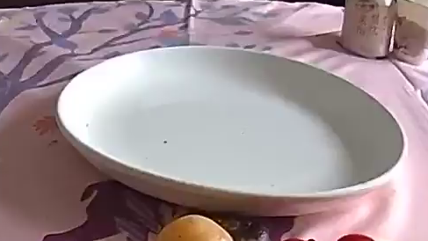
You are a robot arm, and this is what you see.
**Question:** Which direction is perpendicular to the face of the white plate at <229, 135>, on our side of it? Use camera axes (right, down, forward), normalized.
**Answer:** [0.09, -0.89, -0.45]

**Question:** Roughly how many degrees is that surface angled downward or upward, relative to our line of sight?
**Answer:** Up by 62 degrees

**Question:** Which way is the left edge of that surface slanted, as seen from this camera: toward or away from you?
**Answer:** Toward

